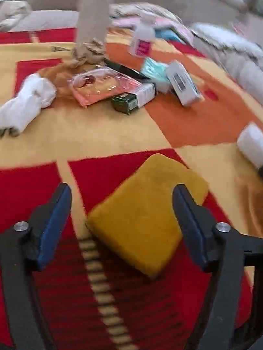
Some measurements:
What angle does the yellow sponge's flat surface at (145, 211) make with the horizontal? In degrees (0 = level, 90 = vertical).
3°

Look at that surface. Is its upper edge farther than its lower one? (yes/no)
yes

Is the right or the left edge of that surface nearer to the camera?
left

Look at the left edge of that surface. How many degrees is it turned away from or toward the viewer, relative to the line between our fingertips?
8° toward

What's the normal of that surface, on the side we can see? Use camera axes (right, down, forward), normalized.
[0.20, -0.53, -0.82]

